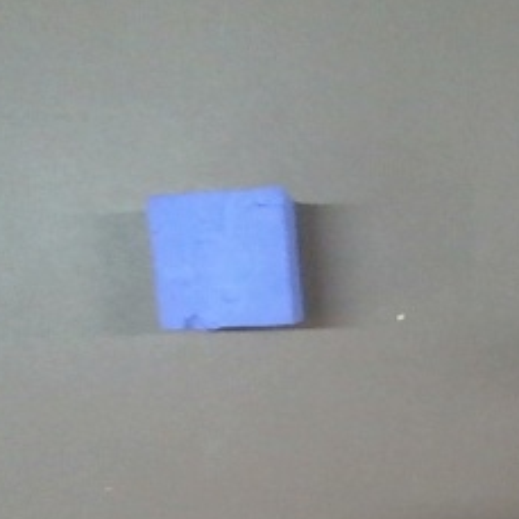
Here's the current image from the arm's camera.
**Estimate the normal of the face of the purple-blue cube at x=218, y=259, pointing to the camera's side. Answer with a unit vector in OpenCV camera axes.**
[-0.10, -0.02, -0.99]

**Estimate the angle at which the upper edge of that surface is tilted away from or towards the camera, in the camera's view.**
Away by 1 degree

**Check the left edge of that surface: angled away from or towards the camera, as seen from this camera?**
Away

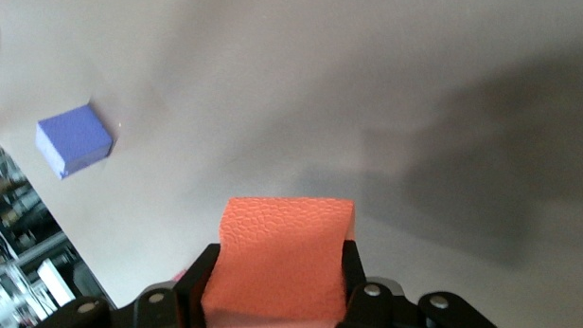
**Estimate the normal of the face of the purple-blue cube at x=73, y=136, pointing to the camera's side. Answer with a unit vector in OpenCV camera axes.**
[0.39, -0.24, -0.89]

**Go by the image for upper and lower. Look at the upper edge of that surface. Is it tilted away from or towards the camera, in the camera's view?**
Away

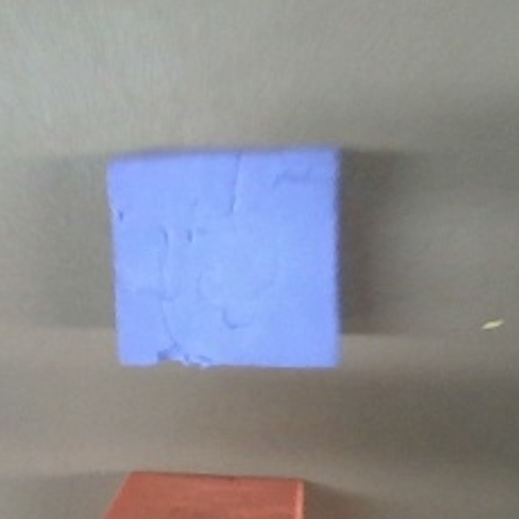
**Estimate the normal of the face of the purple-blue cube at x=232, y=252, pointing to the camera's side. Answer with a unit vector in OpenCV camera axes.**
[-0.05, 0.18, -0.98]

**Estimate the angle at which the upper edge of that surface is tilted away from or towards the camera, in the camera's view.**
Towards by 10 degrees

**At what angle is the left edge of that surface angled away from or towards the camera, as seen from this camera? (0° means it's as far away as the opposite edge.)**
Away by 5 degrees

